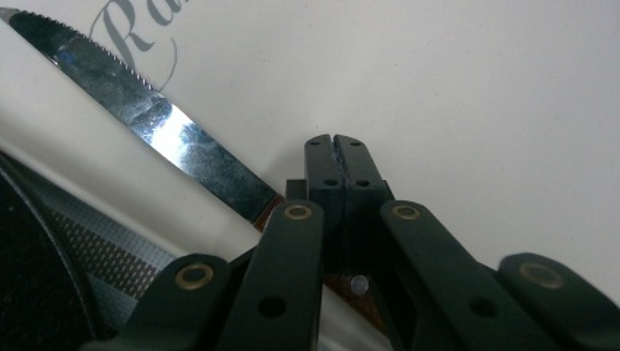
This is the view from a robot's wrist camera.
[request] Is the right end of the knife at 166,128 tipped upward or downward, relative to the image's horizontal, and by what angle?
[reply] Down by 39°
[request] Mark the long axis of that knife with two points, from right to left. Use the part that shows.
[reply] 273,215 and 8,1
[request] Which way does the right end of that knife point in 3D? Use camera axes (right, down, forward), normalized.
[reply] x=0.77, y=0.63, z=0.04
